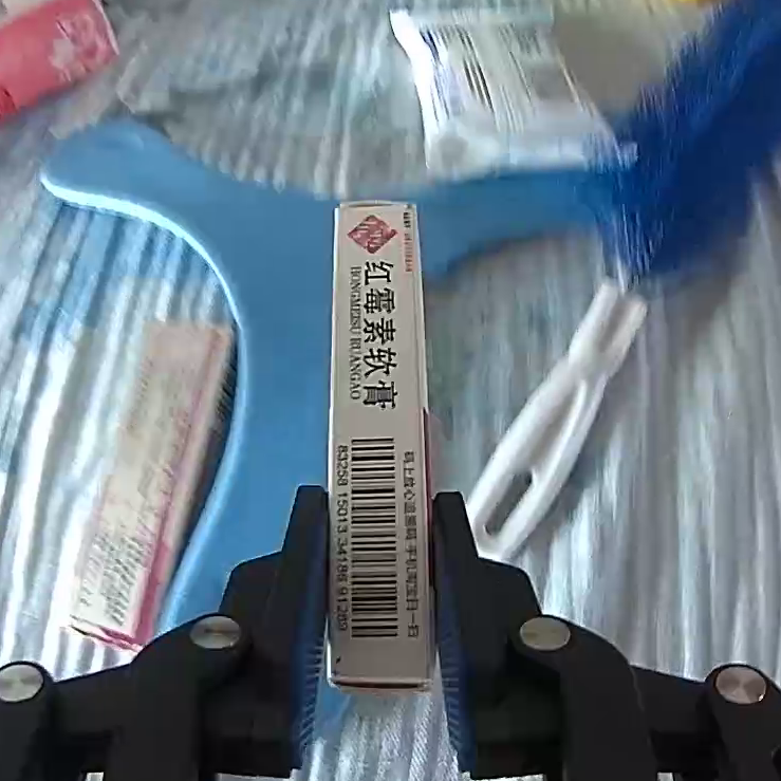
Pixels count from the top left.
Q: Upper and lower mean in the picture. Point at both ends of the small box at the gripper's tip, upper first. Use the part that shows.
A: column 381, row 202 and column 375, row 691
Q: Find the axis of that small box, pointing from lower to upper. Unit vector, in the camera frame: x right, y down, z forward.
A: x=0.00, y=-0.91, z=0.42
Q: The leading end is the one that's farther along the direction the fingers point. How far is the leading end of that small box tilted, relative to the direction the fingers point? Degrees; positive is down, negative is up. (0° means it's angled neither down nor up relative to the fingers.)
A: -46
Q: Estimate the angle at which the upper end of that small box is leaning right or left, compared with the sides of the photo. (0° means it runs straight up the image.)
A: 1 degree right
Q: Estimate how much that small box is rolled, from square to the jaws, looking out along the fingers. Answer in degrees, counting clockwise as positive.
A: 1
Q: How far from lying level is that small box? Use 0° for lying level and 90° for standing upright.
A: 0 degrees
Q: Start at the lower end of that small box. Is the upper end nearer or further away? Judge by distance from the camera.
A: Further away
